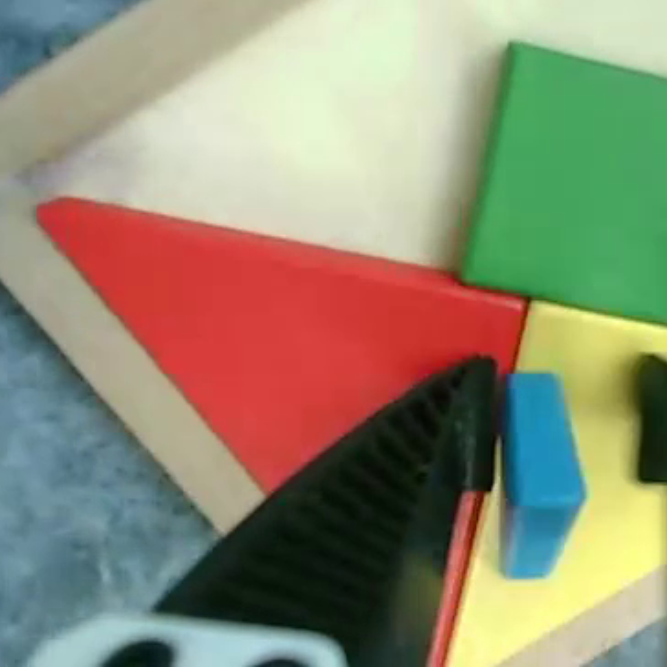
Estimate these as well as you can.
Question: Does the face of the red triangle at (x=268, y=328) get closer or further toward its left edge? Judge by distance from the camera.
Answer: further

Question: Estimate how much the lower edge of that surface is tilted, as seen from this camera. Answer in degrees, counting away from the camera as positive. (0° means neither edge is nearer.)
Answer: 19

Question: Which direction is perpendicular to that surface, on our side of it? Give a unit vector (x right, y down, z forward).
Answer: x=-0.15, y=0.33, z=-0.93

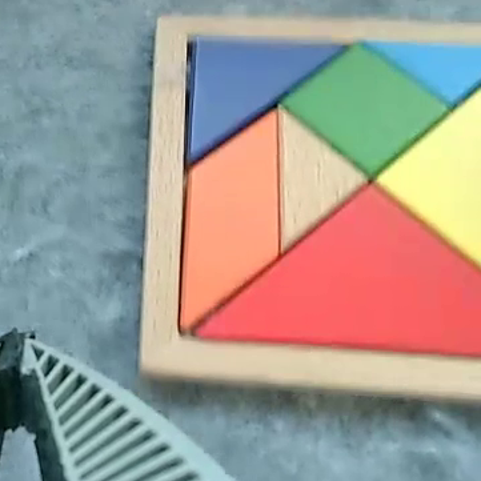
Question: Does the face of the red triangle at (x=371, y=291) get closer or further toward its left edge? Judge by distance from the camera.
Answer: closer

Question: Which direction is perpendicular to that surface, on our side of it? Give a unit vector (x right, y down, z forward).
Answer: x=0.21, y=-0.41, z=-0.89

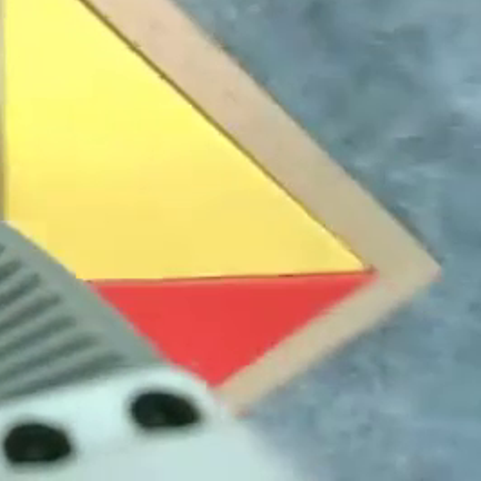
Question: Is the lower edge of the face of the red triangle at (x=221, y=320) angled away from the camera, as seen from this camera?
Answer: yes

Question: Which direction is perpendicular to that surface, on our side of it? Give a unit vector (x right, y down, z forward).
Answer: x=0.31, y=0.59, z=-0.75

